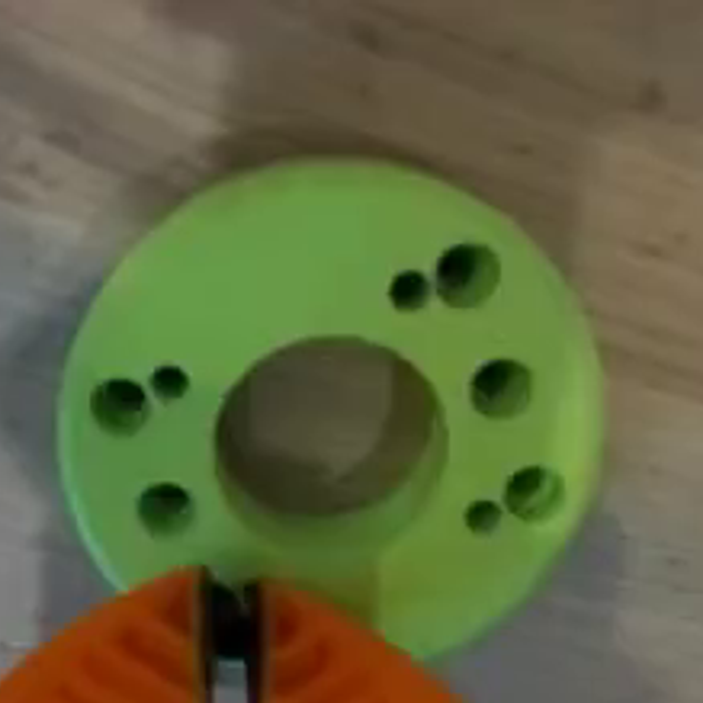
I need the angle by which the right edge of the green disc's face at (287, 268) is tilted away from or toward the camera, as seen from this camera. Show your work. Normal (right, down, forward): [0.09, 0.24, -0.97]
Result: 3° away
